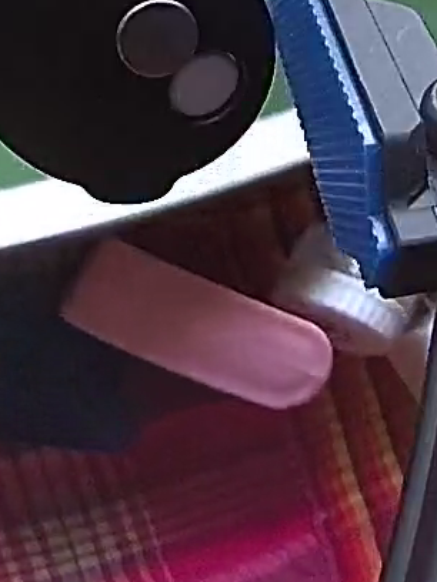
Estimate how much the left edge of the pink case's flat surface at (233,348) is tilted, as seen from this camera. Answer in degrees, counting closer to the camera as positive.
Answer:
19
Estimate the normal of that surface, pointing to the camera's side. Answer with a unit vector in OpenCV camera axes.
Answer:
(0.30, 0.15, -0.94)
